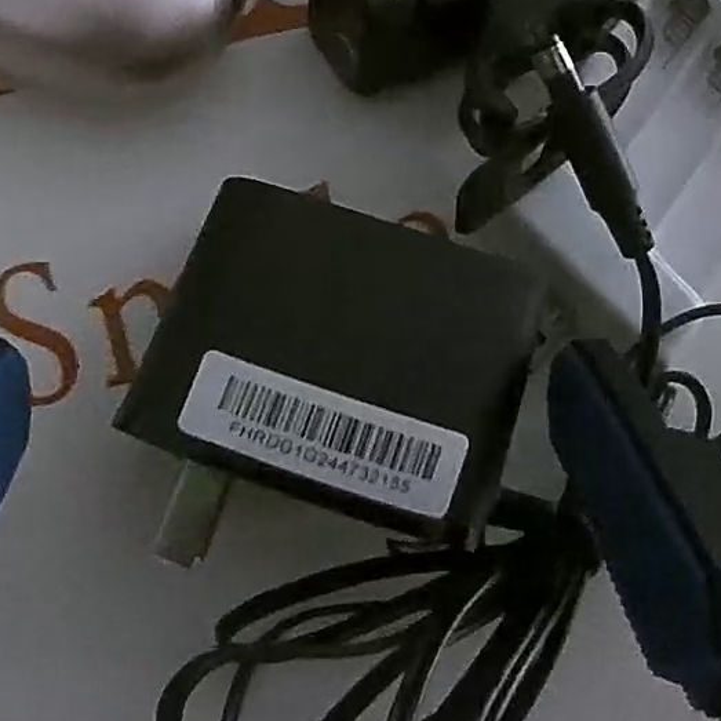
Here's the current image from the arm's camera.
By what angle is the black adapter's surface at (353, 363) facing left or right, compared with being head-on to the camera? 5° right
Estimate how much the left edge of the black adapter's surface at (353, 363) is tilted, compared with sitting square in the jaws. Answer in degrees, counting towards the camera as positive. 0
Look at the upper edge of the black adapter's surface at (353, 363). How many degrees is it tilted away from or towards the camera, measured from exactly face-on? 14° away
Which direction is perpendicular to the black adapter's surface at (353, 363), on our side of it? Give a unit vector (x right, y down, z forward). (0.09, -0.24, -0.97)
